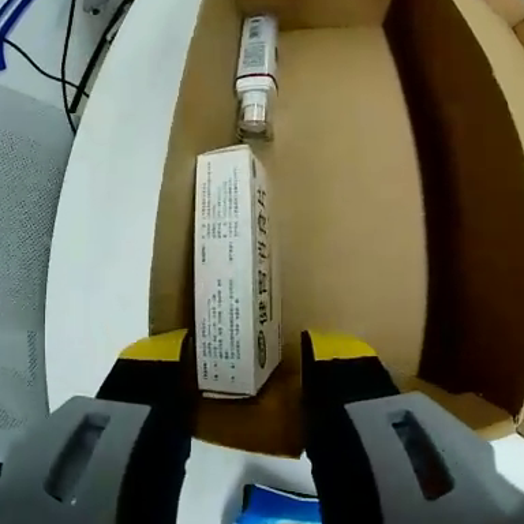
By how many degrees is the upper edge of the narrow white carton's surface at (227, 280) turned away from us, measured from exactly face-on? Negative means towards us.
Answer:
1
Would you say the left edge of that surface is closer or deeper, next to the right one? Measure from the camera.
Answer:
Deeper.
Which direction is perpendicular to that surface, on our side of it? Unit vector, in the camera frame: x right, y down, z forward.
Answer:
x=-0.21, y=-0.08, z=-0.97
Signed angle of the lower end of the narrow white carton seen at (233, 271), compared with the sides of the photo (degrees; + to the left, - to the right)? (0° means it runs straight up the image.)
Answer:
0
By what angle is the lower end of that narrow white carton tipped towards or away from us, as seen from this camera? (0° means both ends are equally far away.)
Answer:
Towards us by 2°.
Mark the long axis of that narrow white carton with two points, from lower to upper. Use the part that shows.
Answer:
(235, 396) and (234, 145)
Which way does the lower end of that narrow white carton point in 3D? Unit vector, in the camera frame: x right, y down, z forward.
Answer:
x=0.02, y=1.00, z=-0.06
